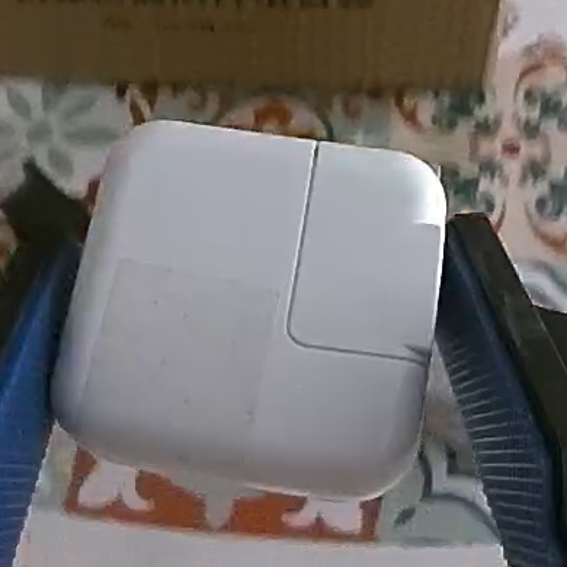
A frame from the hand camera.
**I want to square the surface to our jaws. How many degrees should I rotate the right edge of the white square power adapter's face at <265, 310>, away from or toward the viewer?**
0 degrees.

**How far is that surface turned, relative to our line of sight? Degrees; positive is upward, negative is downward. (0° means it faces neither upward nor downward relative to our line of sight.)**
13

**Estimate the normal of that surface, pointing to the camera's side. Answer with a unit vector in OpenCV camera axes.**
[0.03, -0.25, -0.97]

